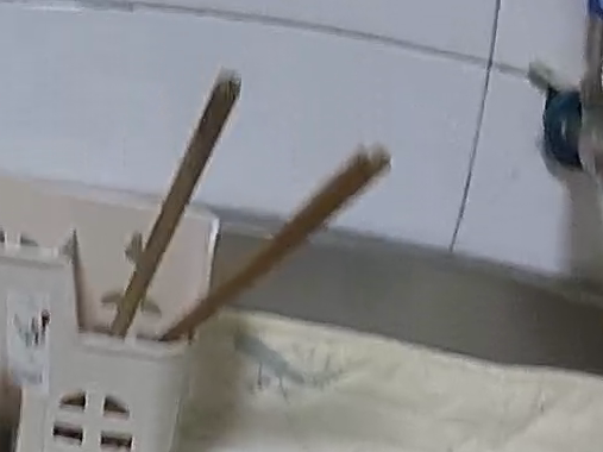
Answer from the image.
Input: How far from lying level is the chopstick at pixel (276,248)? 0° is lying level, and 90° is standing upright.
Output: 55 degrees.
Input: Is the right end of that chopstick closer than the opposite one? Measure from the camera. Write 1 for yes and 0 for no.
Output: 1
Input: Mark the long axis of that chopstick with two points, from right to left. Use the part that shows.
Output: (384,149) and (164,345)
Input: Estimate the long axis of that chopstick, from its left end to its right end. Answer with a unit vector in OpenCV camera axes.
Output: (0.61, -0.53, -0.60)
